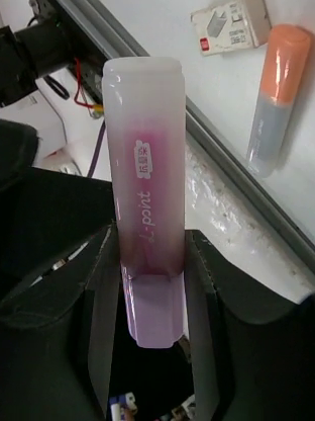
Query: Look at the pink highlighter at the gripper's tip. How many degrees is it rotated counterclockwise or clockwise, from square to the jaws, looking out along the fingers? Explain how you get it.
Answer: Ends: upper column 147, row 57; lower column 155, row 348
Axis, lower to upper (right, down, forward): [-0.01, -0.83, -0.56]
Fingers: [0.00, -0.81, 0.59]
Result: 0°
